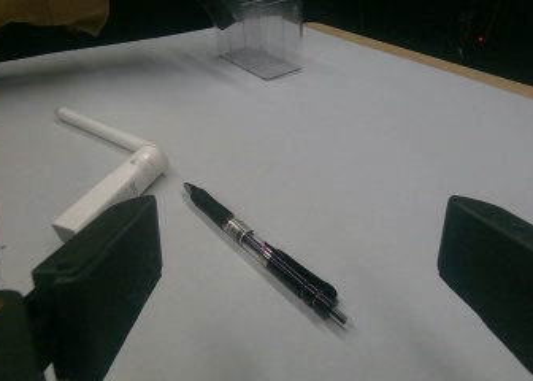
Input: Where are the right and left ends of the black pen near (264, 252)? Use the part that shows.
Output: (351, 322) and (183, 186)
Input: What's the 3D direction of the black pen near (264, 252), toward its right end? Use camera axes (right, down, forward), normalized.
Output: (0.69, 0.46, -0.56)
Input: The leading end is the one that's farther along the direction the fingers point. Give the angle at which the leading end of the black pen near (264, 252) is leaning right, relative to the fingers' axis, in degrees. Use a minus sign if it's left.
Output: -45
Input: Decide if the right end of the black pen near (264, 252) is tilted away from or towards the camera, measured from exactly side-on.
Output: towards the camera
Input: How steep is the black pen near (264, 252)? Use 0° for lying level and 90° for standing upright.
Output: 0 degrees
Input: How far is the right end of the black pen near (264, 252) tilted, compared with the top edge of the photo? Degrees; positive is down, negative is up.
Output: 39
